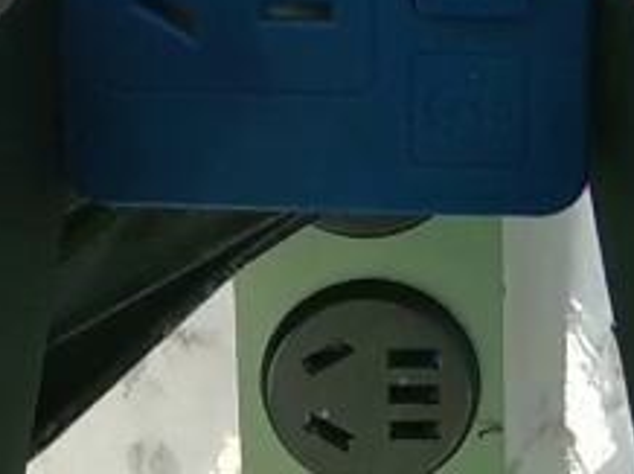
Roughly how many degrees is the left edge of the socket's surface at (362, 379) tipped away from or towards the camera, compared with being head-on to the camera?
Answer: 6° away from the camera.
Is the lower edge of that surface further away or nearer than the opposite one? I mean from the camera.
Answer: Further away.
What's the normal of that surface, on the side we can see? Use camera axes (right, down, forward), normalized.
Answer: x=-0.12, y=0.50, z=-0.86
